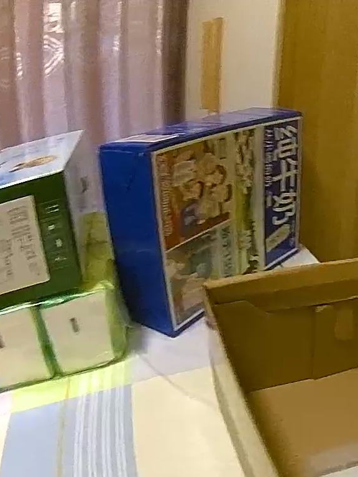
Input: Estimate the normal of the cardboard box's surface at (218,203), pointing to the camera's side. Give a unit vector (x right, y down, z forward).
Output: [0.70, 0.17, -0.69]
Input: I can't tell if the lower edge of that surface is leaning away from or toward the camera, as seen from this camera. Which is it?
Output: away
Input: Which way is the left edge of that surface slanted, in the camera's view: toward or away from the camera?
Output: toward
